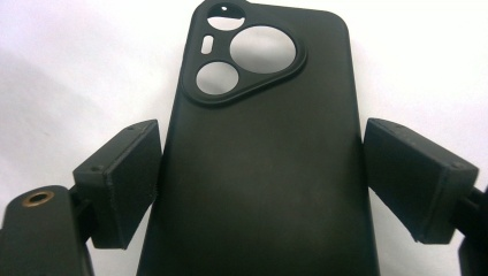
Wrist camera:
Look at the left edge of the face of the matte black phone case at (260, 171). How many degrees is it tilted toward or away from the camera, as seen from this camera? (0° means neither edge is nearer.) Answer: Toward by 4 degrees
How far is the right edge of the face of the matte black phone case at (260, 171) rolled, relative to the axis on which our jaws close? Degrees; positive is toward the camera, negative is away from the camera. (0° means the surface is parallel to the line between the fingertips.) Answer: 0
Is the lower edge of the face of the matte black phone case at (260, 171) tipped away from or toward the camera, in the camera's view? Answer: Toward
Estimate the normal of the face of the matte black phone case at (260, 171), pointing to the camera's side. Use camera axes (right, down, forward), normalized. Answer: x=0.01, y=-0.36, z=-0.93
